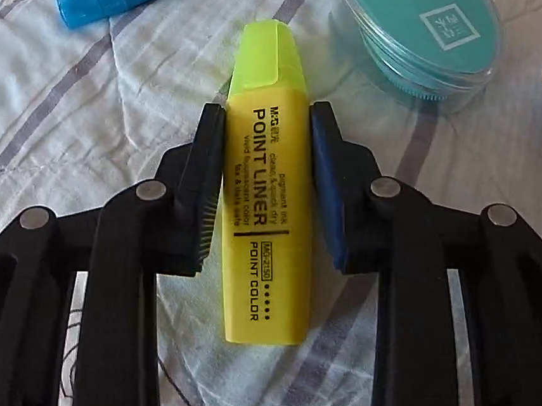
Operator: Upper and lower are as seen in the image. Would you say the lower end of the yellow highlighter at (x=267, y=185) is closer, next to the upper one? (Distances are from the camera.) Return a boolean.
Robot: True
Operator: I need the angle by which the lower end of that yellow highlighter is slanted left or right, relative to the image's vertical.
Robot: 1 degree left
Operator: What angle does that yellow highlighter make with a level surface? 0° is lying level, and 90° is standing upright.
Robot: 7 degrees
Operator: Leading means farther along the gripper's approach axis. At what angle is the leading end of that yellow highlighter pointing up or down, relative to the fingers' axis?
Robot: 39 degrees up
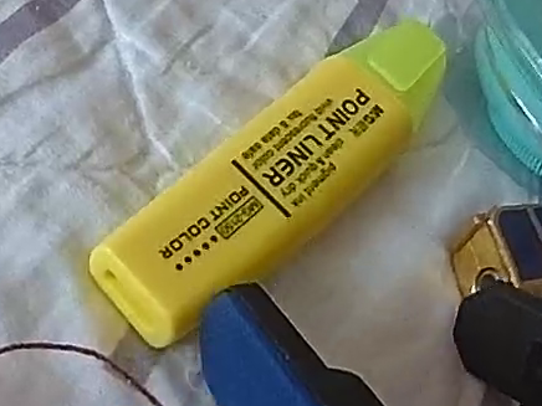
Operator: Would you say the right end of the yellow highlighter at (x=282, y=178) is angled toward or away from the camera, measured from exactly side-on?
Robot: Away from the camera
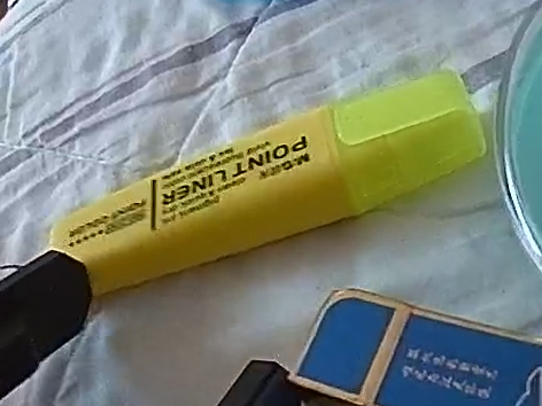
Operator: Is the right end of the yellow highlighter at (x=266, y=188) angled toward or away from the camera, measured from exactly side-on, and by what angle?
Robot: 16 degrees toward the camera
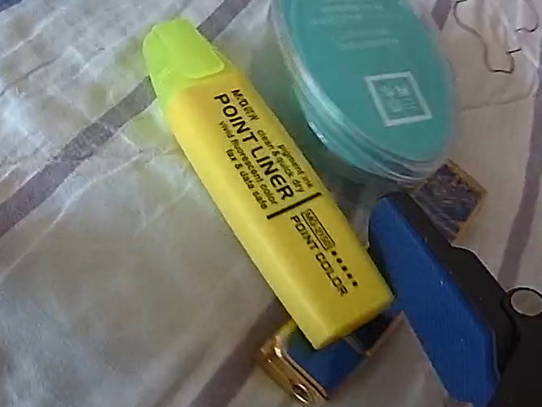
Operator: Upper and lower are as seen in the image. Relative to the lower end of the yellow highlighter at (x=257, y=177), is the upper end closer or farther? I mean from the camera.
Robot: Farther
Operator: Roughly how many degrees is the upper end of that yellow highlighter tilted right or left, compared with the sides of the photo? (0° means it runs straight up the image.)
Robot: 31 degrees left
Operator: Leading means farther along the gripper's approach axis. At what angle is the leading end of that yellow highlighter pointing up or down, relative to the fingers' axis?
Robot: 31 degrees up
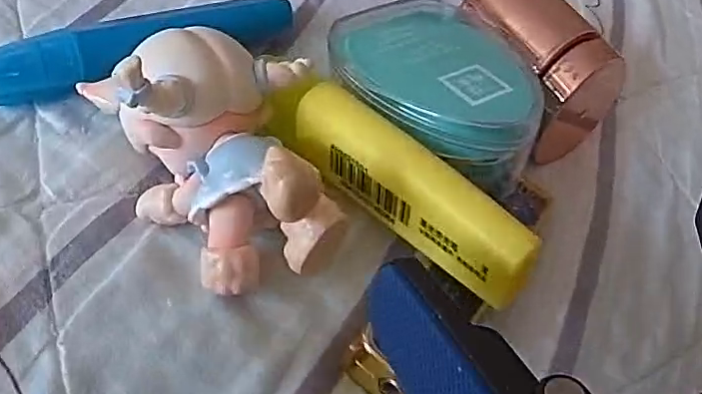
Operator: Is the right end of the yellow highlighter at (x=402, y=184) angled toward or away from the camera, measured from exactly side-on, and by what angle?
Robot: 24 degrees toward the camera
